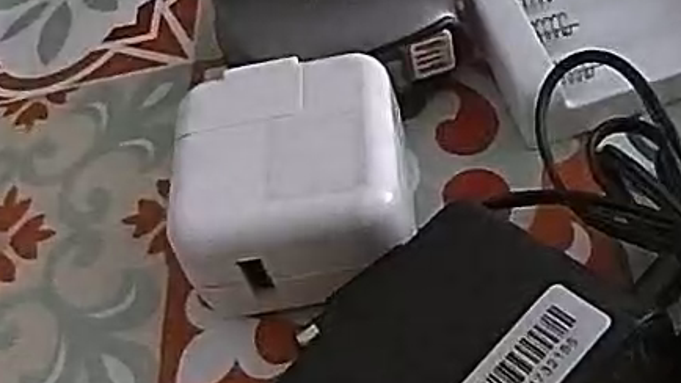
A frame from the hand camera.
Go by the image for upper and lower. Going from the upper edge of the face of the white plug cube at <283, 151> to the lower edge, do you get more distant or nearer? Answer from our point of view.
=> Nearer.
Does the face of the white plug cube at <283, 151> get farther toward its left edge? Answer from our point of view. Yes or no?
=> Yes.
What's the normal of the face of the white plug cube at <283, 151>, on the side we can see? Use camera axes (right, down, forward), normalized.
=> x=-0.22, y=-0.60, z=-0.77
